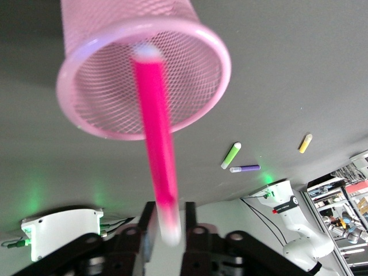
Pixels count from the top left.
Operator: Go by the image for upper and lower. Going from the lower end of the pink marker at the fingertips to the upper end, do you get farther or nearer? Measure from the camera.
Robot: nearer
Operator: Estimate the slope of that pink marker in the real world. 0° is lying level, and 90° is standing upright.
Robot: 38°
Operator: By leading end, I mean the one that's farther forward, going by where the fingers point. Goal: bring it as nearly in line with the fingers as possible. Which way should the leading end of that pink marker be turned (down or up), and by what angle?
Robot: turn it up by 70°
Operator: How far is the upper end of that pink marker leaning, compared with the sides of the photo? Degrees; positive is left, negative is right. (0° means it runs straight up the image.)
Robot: 8
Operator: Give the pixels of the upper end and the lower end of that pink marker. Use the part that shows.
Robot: x=145, y=44 and x=173, y=245
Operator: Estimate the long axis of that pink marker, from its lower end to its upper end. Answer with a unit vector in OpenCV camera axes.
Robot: x=-0.08, y=-0.91, z=-0.41
